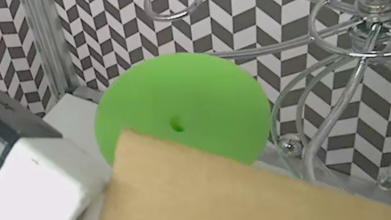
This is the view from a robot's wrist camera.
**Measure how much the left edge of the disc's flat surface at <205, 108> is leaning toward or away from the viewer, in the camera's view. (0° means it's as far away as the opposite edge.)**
0 deg

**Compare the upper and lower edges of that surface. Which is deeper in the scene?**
the upper edge

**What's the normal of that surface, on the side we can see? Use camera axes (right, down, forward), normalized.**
(-0.01, -0.45, -0.89)

